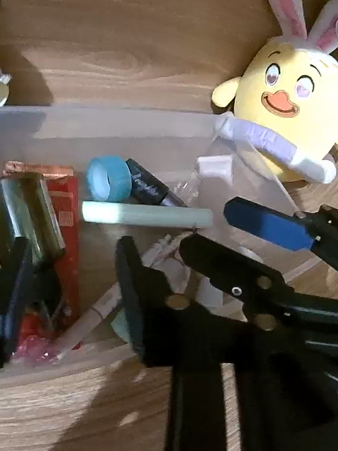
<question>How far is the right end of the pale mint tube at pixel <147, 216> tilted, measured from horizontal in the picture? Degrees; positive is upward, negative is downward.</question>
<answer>-4</answer>
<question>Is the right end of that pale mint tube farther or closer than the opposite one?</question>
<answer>Farther</answer>
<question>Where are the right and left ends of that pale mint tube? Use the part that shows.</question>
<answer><212, 220> and <81, 210></answer>
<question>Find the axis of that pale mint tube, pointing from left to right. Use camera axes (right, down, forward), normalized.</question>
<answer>[0.96, 0.07, 0.25]</answer>
